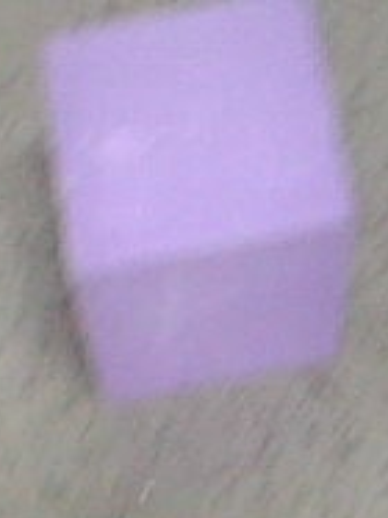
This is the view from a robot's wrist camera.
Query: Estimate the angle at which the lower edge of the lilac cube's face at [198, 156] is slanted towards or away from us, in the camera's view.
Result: Towards by 35°.
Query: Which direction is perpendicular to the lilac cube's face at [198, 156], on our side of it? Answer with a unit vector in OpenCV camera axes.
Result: (-0.05, -0.52, -0.85)
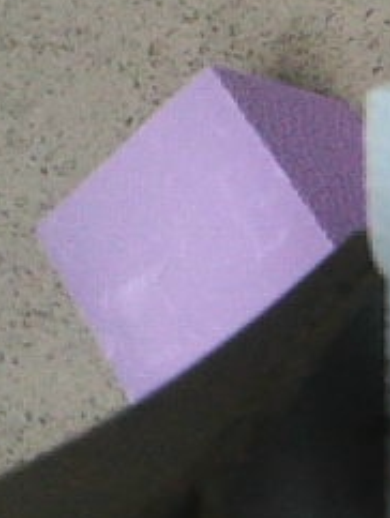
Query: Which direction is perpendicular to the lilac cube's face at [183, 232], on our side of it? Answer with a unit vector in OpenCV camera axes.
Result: (-0.62, -0.06, -0.79)
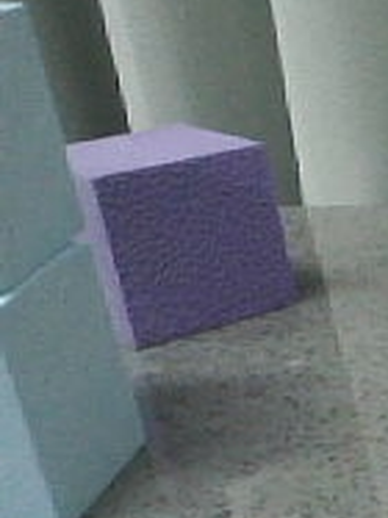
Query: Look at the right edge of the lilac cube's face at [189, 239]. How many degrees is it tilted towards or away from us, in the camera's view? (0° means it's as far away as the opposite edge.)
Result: Away by 26°.
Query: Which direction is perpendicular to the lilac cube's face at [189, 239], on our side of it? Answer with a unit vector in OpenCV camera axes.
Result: (0.44, 0.13, -0.89)
